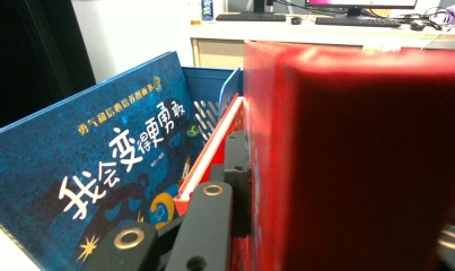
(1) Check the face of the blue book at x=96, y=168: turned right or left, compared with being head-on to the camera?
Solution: Right.
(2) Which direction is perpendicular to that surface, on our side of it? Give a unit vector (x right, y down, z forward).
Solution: (0.92, 0.00, -0.39)
